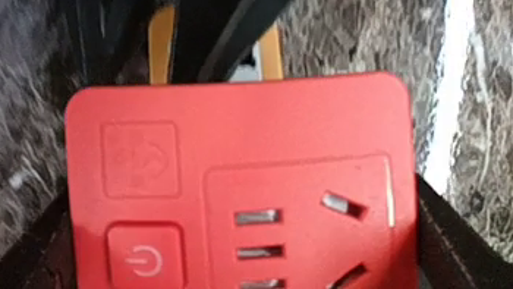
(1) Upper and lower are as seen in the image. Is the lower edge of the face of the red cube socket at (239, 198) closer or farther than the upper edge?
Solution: farther
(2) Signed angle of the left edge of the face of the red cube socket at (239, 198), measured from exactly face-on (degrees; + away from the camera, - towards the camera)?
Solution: -1
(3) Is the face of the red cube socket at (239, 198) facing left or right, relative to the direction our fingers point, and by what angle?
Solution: 3° right
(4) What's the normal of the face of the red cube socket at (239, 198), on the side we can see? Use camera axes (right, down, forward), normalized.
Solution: [0.04, 0.11, -0.99]
